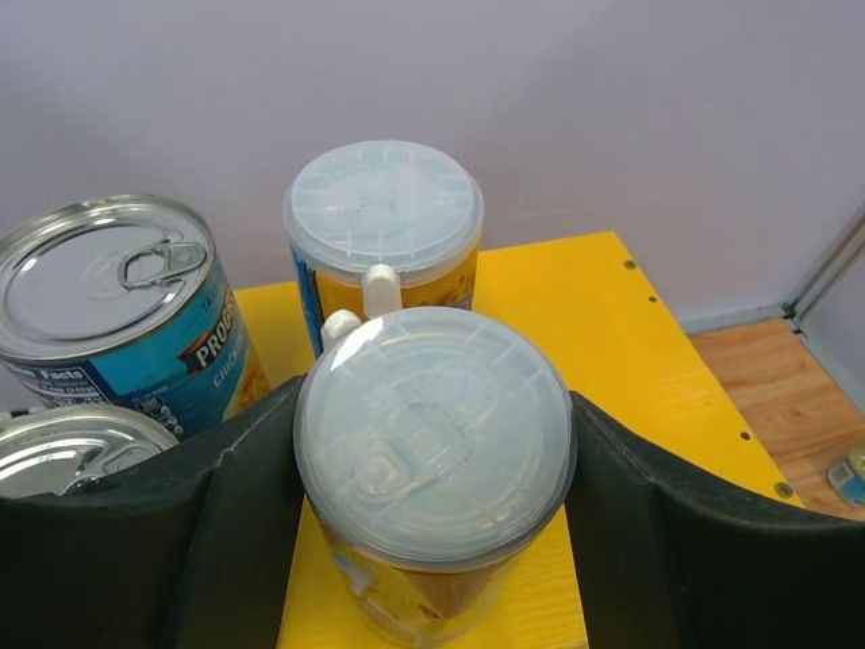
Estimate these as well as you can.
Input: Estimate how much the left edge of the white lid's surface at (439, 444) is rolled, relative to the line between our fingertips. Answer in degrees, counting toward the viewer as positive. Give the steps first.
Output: Normal (right, down, forward): x=0.03, y=-0.56, z=-0.83
Line between the fingertips: x=1.00, y=0.02, z=-0.02
Result: 2
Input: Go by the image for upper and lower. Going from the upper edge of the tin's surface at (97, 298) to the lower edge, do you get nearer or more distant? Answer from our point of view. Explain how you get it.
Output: Normal (right, down, forward): x=0.05, y=-0.64, z=-0.77
Result: nearer
